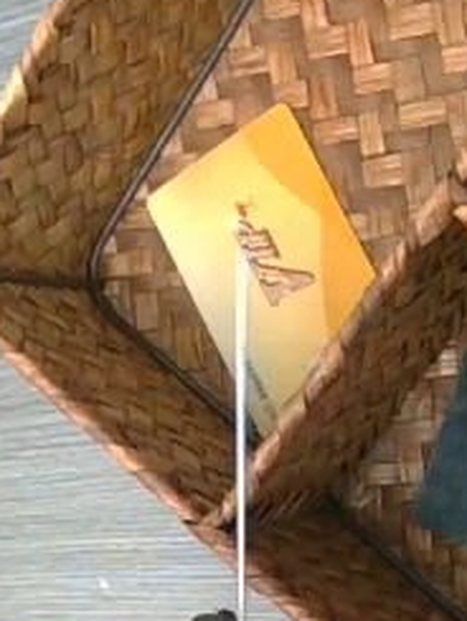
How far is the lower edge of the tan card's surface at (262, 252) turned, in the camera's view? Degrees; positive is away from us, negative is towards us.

-7

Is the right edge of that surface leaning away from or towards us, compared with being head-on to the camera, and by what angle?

24 degrees towards

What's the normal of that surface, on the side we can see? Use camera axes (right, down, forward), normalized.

x=-0.43, y=-0.07, z=-0.90

